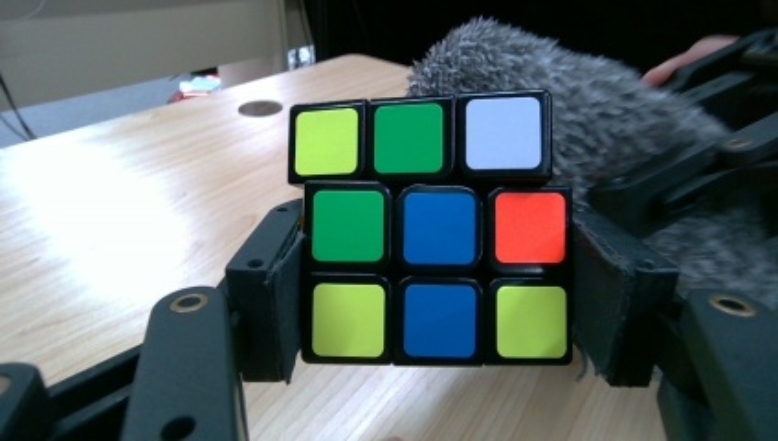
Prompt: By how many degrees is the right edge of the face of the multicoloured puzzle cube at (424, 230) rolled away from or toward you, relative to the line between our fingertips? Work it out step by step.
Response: Normal (right, down, forward): (-0.11, -0.08, -0.99)
Line between the fingertips: (1.00, 0.01, 0.00)
Result: Toward me by 7°.

